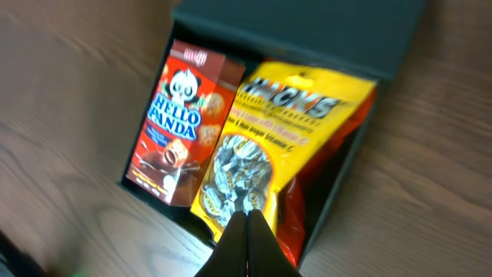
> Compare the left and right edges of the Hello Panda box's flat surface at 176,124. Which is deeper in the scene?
The left edge
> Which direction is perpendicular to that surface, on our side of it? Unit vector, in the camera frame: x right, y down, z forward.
(-0.34, -0.03, -0.94)
